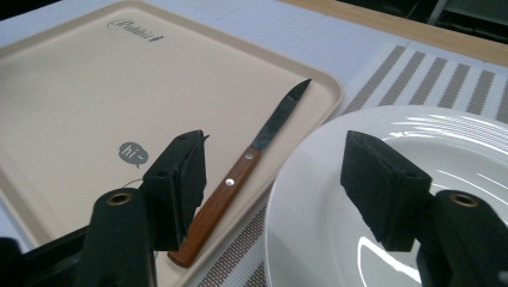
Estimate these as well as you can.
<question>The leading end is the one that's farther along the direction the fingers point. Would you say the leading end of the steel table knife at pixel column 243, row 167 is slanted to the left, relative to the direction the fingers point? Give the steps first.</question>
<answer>Ends: upper column 306, row 77; lower column 176, row 264
Axis, lower to upper (right, down, forward): [0.48, -0.67, 0.56]
Fingers: [-0.01, -0.31, 0.95]
Result: no</answer>
